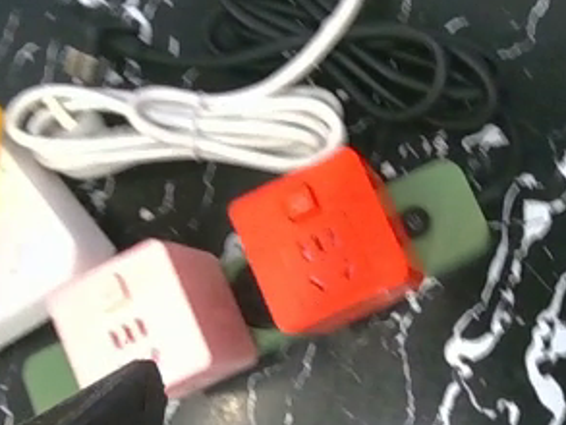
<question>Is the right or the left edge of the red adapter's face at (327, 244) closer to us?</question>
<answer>The right edge</answer>
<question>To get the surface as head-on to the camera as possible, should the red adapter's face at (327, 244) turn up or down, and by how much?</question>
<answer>Turn it down by 7°</answer>
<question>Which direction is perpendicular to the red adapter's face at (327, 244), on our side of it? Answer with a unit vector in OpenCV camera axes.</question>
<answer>(-0.29, -0.15, -0.95)</answer>
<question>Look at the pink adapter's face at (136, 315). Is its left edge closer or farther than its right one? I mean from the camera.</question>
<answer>Farther</answer>
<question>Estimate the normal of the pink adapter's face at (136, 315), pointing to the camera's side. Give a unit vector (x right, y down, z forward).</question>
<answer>(-0.31, -0.16, -0.94)</answer>
